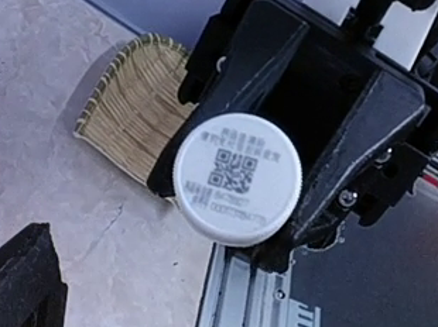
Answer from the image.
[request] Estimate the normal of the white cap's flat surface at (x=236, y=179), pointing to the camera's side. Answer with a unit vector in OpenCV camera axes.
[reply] x=-0.09, y=-0.14, z=-0.99
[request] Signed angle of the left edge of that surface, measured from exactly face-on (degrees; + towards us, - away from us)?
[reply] -3
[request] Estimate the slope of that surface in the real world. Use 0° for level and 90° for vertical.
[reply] 47 degrees
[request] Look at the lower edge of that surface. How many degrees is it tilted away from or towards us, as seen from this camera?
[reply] 6 degrees towards us
